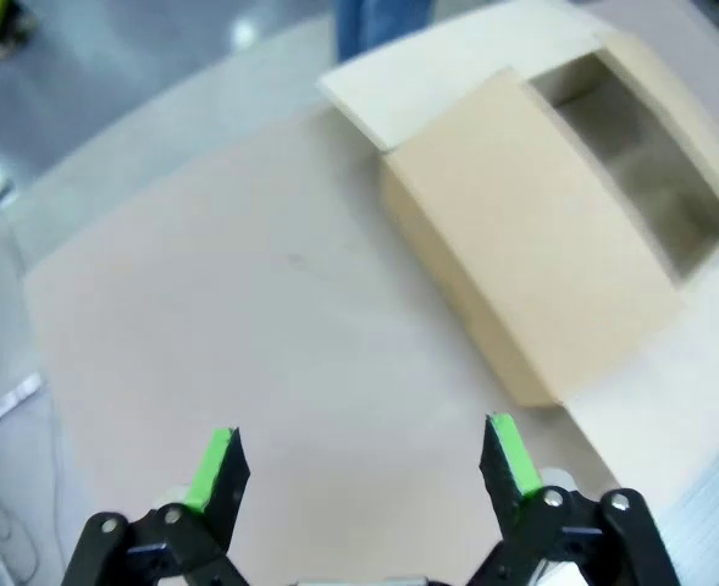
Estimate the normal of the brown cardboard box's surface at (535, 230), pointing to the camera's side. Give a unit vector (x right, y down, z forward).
x=-0.37, y=-0.04, z=-0.93
